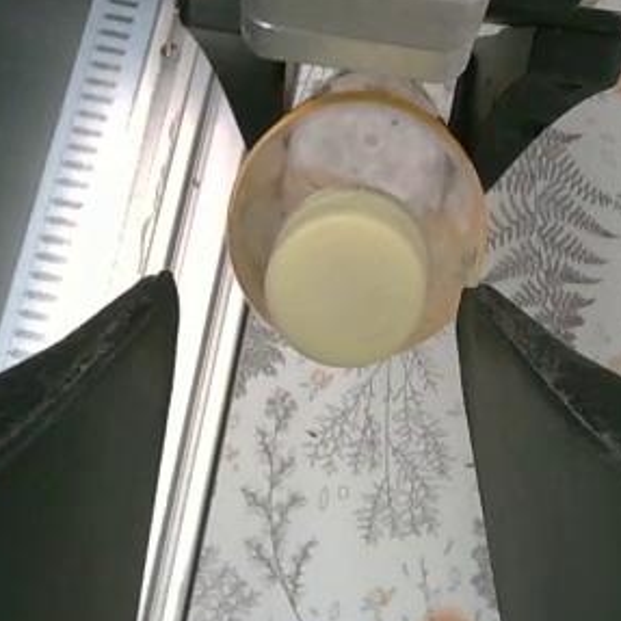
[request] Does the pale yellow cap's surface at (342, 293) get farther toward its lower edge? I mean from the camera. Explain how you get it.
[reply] Normal (right, down, forward): x=-0.02, y=0.39, z=-0.92
Result: yep
